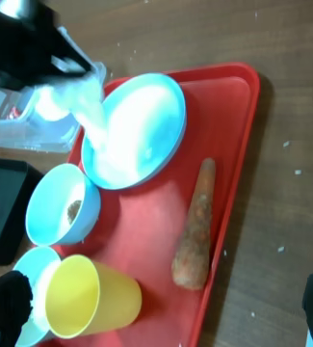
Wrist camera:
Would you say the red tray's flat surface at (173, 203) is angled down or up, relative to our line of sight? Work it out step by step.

Normal (right, down, forward): (-0.55, -0.39, -0.74)
Result: up

